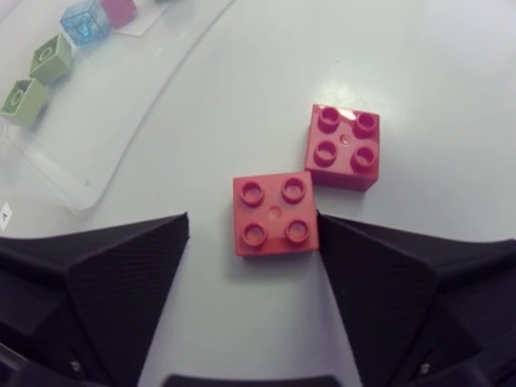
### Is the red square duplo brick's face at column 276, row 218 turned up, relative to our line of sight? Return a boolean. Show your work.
Normal (right, down, forward): (-0.06, -0.24, -0.97)
Result: True

